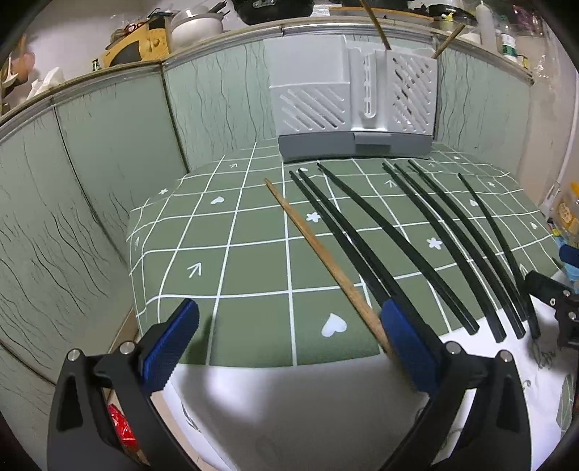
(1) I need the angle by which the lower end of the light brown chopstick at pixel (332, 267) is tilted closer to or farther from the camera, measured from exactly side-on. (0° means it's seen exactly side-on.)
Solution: 44 degrees closer to the camera
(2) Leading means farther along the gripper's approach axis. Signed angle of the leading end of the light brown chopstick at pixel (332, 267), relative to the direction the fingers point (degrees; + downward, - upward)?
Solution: -25
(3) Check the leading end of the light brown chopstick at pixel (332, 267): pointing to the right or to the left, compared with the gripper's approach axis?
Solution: to the left
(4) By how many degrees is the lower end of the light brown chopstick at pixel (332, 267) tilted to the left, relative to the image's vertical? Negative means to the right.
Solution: -36
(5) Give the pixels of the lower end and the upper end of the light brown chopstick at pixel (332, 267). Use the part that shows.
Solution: (396, 357) and (265, 178)
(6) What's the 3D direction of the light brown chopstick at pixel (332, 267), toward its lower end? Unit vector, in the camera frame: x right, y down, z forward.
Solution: (0.38, 0.58, -0.72)
